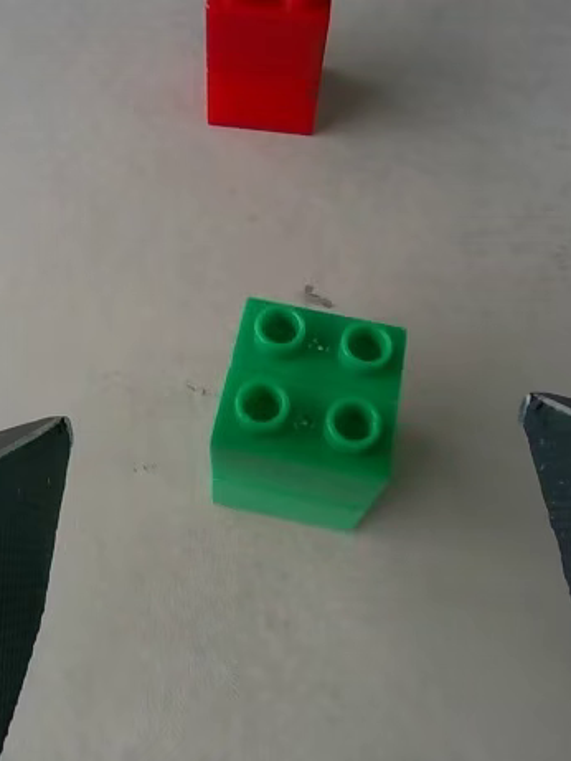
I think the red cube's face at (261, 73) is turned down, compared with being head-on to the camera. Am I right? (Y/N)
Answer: Y
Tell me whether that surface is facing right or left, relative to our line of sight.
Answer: left
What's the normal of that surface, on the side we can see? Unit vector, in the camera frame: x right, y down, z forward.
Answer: x=-0.12, y=0.88, z=-0.45
